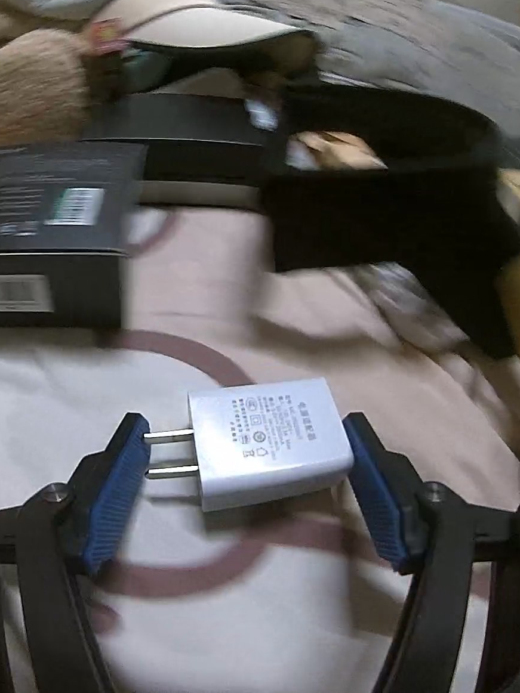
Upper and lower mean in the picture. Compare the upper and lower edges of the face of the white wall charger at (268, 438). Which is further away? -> upper
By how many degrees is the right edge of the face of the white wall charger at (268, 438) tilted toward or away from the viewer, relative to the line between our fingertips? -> away by 1°
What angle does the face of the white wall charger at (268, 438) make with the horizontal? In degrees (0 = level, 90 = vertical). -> 9°
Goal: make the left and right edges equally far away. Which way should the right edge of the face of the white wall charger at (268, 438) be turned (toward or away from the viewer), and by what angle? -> turn it toward the viewer by 6°
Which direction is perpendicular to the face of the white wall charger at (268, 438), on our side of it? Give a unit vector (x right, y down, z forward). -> [0.06, -0.64, -0.77]
